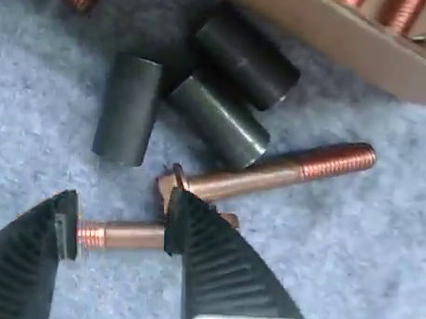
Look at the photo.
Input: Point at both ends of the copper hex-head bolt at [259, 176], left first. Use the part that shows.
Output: [159, 195] and [375, 154]
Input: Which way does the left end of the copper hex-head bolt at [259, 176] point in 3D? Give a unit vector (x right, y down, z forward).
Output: (-0.95, 0.19, -0.24)
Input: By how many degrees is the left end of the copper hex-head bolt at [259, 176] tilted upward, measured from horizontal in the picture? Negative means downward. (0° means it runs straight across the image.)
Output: -11
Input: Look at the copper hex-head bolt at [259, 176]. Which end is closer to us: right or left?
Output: the left end
